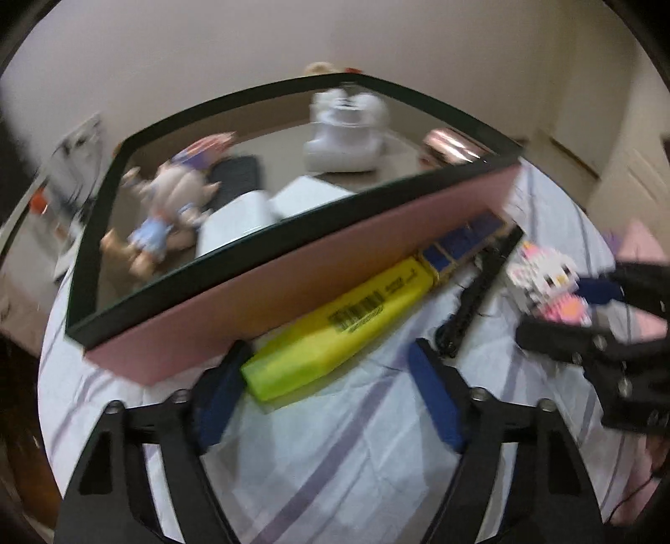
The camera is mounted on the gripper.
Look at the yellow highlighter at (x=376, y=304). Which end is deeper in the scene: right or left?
Right
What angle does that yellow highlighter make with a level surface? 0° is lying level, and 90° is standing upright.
1 degree
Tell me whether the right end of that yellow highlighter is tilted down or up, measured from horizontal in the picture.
Up
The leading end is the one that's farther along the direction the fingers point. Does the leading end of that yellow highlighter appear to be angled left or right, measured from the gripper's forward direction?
Right
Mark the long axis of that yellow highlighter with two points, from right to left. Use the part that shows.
(x=498, y=213) and (x=246, y=385)
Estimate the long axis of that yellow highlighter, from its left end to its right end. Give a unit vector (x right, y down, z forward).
(0.82, -0.47, 0.32)
